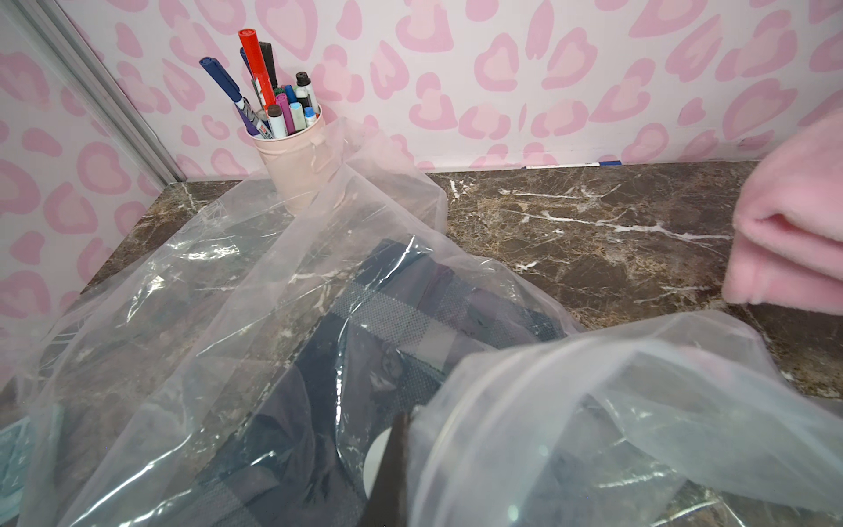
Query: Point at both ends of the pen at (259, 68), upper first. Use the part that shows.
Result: (244, 28) and (271, 103)
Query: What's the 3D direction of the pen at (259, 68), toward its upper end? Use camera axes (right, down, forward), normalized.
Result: x=0.00, y=-0.62, z=-0.78
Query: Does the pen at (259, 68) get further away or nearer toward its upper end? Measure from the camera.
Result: Nearer
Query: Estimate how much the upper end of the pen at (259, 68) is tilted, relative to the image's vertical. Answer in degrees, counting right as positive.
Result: -20
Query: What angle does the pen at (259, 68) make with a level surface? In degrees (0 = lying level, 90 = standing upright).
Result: 87°
